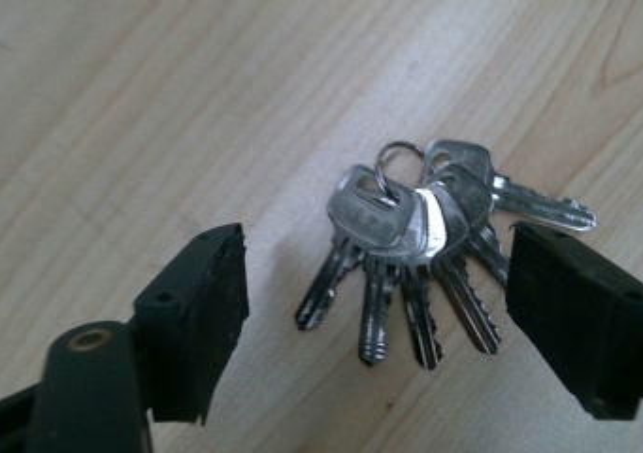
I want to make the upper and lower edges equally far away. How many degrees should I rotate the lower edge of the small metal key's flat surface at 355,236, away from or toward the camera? turn it away from the camera by 6 degrees
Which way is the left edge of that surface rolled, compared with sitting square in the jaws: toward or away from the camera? away
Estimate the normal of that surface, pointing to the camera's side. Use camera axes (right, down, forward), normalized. x=-0.17, y=-0.13, z=-0.98
